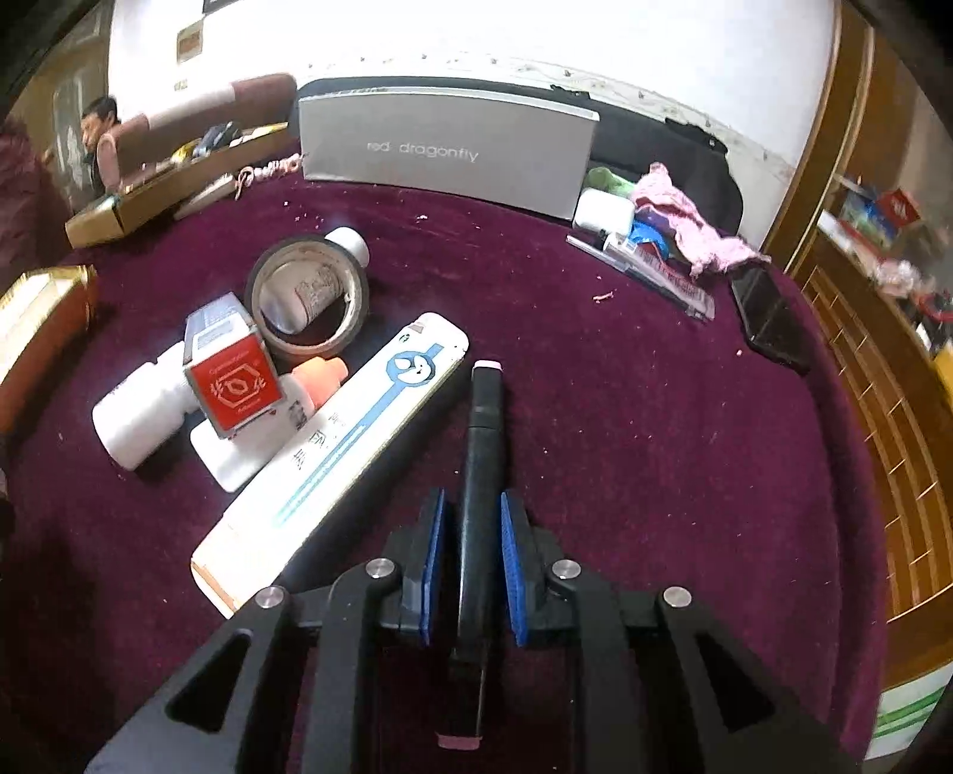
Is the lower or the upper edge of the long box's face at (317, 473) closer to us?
the lower edge

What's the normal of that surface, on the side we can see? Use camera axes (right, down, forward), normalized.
(0.09, -0.67, -0.73)

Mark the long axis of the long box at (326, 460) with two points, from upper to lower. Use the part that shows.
(453, 323) and (211, 604)

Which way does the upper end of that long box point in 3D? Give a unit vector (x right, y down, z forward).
(0.46, -0.62, 0.63)

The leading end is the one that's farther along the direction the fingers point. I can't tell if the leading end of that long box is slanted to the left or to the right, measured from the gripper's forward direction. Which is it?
to the right

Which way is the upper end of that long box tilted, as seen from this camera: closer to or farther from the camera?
farther from the camera

